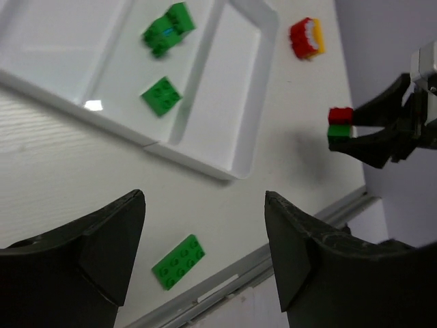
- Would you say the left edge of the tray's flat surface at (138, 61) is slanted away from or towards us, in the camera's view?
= towards
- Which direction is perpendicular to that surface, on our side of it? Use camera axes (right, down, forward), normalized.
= (0.62, -0.07, -0.78)
